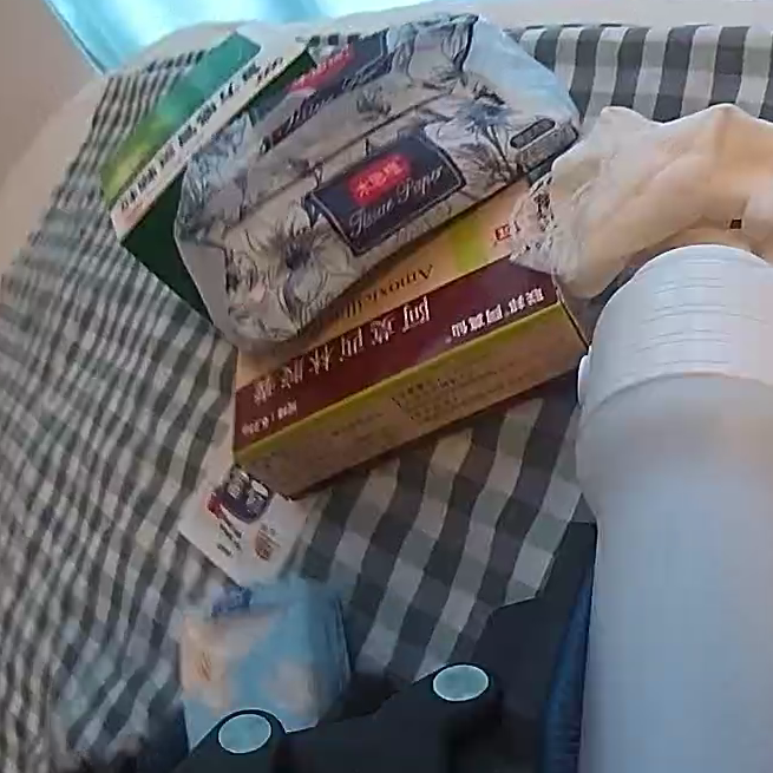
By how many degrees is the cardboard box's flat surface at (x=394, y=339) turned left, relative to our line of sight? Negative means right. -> 35
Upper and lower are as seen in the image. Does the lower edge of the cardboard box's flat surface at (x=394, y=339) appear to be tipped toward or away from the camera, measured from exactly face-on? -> toward
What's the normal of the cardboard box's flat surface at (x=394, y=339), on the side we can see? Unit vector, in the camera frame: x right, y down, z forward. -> (-0.54, -0.34, -0.77)
